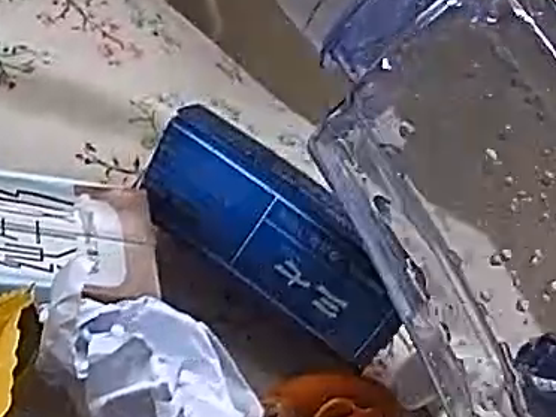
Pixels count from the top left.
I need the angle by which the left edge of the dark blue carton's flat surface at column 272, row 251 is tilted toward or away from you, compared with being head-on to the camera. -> Away from me by 8 degrees.
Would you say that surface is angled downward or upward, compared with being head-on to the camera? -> Downward.
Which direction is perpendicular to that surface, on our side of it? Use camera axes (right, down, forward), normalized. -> x=-0.12, y=0.33, z=-0.94
